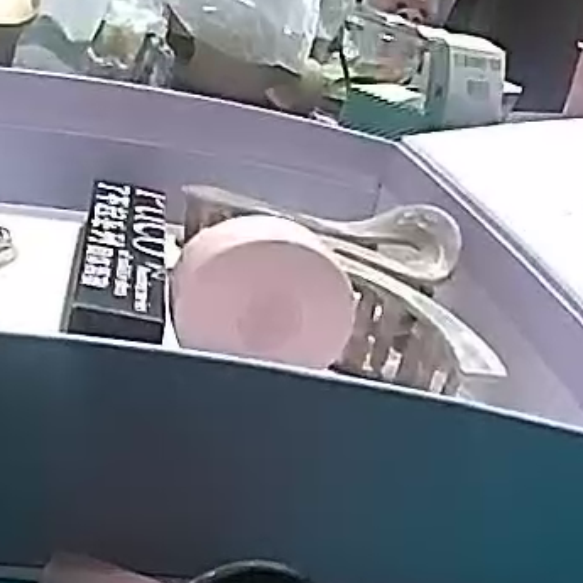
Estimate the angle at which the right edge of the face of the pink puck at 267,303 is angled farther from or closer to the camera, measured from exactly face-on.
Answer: farther by 15 degrees
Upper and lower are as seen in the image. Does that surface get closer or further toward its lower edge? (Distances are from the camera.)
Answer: further
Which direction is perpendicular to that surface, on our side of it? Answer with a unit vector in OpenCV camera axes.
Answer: x=0.25, y=0.37, z=-0.89
